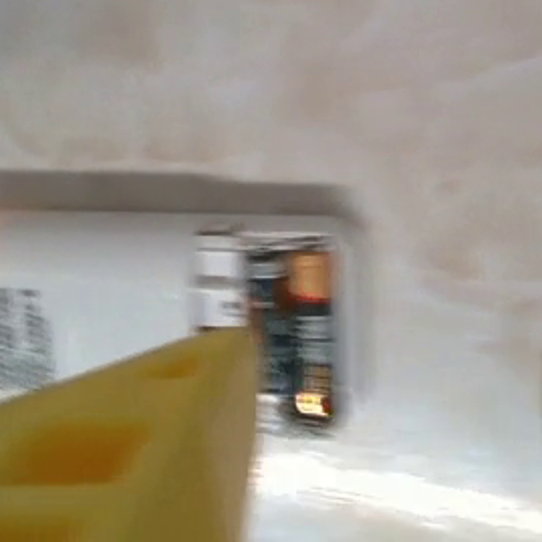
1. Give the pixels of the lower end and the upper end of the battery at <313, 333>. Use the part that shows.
<315, 426> and <311, 244>
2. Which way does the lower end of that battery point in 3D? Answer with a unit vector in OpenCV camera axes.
(0.04, 0.95, 0.31)
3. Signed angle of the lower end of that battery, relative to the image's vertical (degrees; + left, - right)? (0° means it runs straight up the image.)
-1
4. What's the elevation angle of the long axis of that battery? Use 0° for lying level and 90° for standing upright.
1 degree
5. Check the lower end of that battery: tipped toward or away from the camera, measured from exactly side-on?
away
